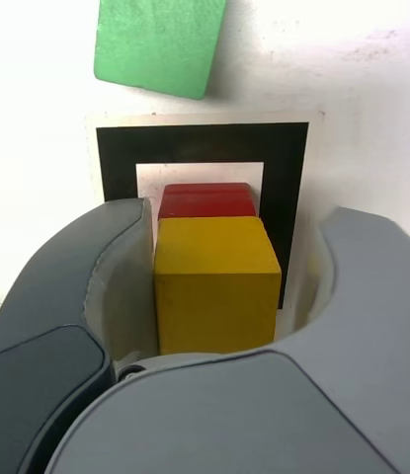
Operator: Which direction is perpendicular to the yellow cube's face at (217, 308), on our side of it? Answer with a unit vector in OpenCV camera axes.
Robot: x=0.04, y=0.40, z=-0.92
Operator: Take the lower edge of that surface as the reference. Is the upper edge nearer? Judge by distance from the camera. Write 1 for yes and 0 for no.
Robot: 1
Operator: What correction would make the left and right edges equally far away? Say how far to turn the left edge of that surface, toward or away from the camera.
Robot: turn it 4° away from the camera
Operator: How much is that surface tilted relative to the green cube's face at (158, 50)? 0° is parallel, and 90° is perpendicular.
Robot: 6°
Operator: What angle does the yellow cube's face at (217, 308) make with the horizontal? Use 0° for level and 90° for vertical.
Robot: 6°
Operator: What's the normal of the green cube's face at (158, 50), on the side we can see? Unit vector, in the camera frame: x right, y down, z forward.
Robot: x=0.01, y=0.49, z=-0.87
